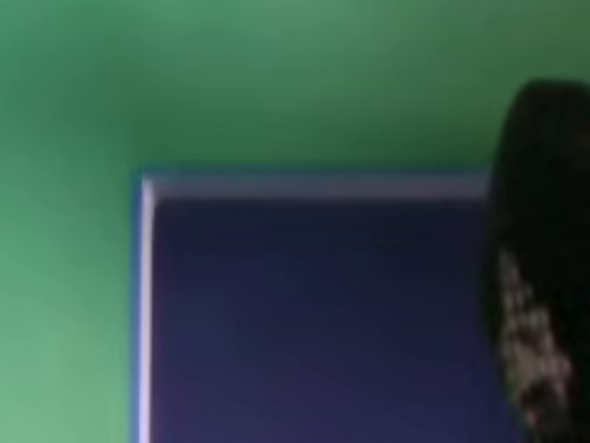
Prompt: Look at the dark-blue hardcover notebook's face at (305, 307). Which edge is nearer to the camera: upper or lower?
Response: Upper

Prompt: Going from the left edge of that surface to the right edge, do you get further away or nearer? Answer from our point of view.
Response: Further away

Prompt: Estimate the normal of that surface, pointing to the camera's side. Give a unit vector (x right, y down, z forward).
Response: x=0.29, y=0.38, z=-0.88

